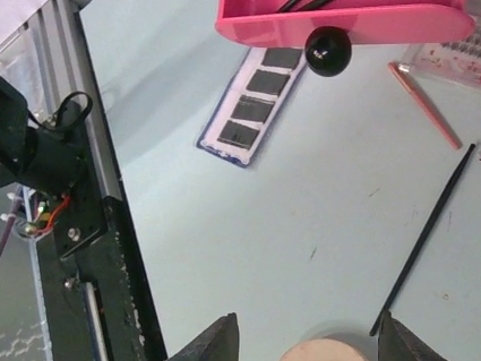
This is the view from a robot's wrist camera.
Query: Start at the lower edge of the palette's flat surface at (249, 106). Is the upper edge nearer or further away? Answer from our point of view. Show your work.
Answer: Normal (right, down, forward): (-0.55, -0.37, -0.75)
Result: Further away
